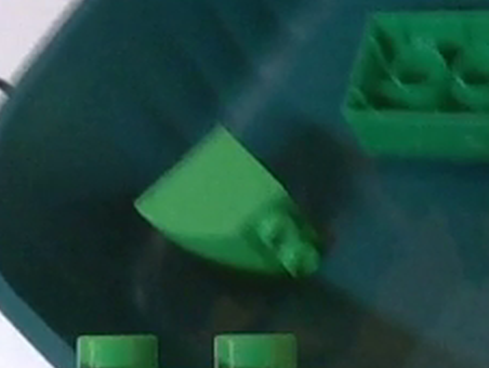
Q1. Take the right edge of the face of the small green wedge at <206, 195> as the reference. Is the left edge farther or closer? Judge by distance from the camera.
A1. Farther.

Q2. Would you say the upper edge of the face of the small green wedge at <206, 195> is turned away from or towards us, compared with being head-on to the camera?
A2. Away.

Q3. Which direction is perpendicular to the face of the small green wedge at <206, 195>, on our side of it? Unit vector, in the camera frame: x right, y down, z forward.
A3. [-0.38, -0.45, -0.81]

